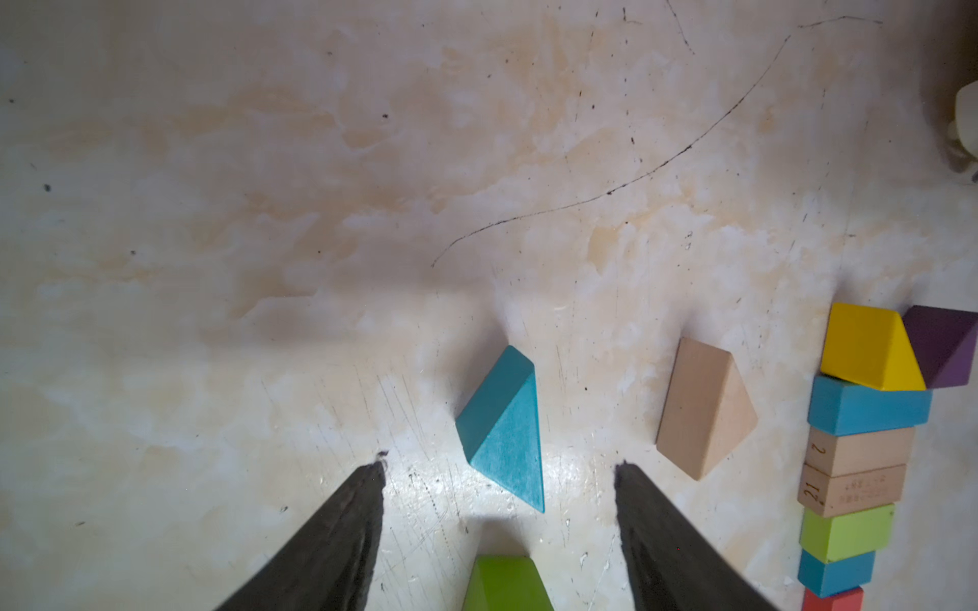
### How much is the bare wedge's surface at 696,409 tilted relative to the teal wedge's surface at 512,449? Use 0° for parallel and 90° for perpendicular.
88°

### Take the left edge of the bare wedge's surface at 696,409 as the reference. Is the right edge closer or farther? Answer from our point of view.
closer

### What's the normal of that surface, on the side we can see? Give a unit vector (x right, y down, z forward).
(-0.93, -0.18, -0.31)

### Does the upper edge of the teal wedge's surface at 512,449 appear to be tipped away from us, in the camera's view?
no

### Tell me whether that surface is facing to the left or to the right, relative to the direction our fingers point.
right

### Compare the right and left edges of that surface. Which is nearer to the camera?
left

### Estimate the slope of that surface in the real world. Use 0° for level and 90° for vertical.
2°

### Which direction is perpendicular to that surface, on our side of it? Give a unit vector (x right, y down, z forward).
(0.25, 0.14, -0.96)

